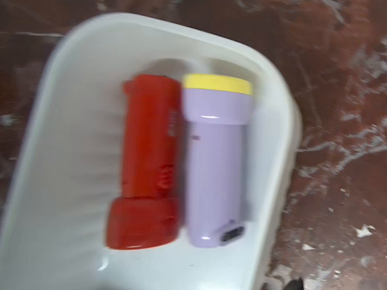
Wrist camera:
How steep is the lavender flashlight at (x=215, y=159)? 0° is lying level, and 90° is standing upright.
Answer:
4 degrees
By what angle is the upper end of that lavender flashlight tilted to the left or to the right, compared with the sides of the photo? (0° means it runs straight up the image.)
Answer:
3 degrees to the right
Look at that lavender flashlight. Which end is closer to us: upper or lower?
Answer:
The upper end
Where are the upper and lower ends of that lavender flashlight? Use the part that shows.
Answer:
(x=220, y=75) and (x=210, y=247)
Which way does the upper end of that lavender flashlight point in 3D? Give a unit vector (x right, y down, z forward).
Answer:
(0.04, -0.99, -0.10)
